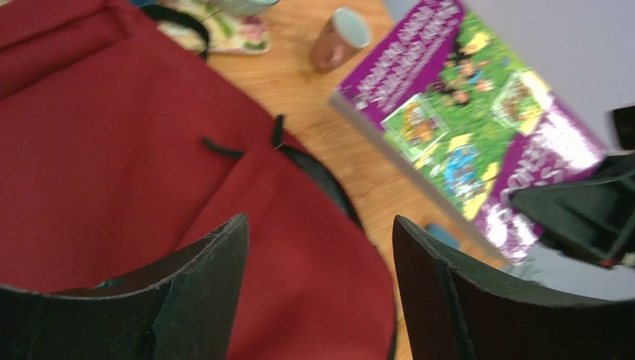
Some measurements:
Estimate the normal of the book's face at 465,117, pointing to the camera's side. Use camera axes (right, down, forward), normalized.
(0.14, -0.06, -0.99)
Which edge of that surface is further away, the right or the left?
the right edge
